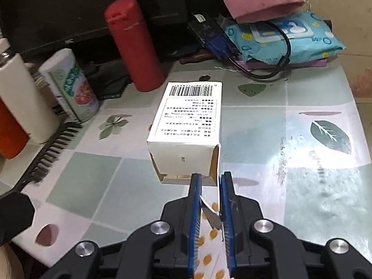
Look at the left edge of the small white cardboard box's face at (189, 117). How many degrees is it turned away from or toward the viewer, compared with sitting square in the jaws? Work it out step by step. Normal (right, down, forward): x=-0.11, y=-0.68, z=-0.72
Line between the fingertips: x=1.00, y=0.01, z=-0.10
Result: Away from the viewer by 2°
